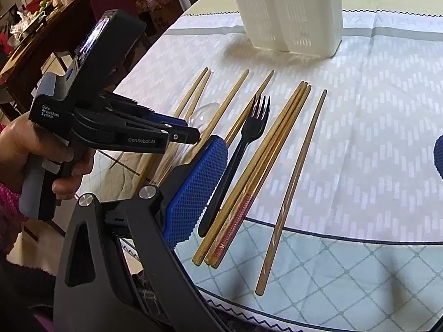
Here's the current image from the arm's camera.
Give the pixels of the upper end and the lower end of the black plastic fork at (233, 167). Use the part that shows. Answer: (269, 97) and (199, 236)
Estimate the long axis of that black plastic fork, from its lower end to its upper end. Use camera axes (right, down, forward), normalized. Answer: (0.47, -0.85, 0.23)
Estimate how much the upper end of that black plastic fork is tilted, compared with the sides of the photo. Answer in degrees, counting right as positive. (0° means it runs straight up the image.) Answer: 27
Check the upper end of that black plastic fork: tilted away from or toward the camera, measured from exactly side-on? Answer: Away from the camera
